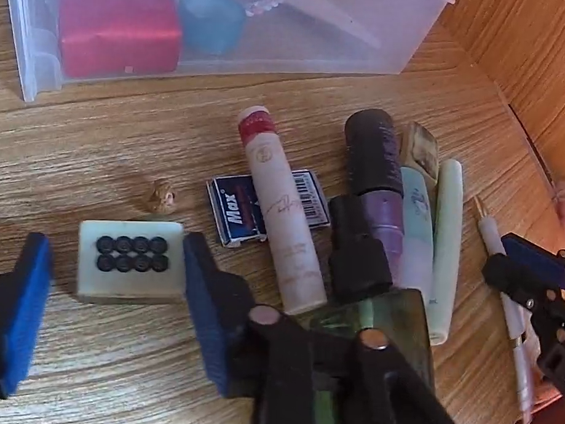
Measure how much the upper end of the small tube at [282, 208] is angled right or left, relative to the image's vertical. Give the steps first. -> Ends: upper [251, 107]; lower [306, 311]
Result: 15 degrees left
